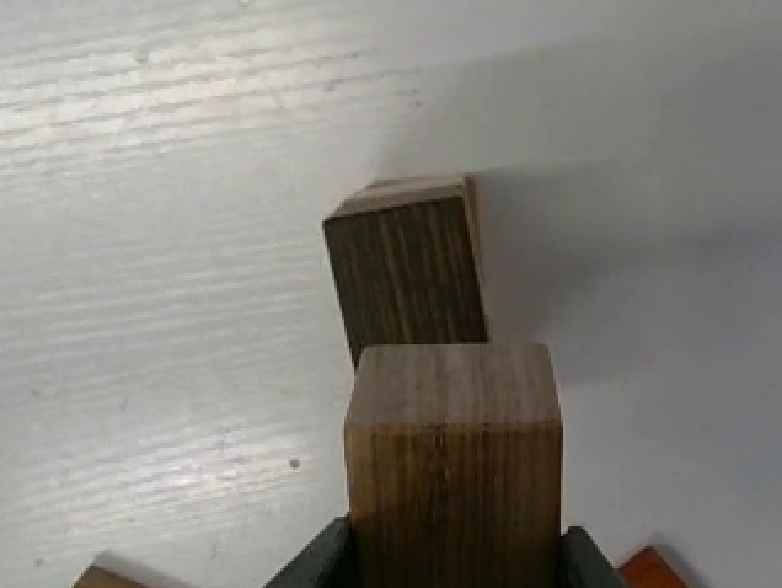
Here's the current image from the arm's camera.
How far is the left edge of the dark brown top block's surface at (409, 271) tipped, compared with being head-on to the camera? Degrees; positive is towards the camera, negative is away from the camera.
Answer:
-2
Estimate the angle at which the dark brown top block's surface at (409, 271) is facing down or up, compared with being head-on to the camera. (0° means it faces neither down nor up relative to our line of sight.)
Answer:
7° down
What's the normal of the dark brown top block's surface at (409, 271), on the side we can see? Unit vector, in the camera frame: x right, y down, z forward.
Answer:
[-0.04, 0.14, -0.99]
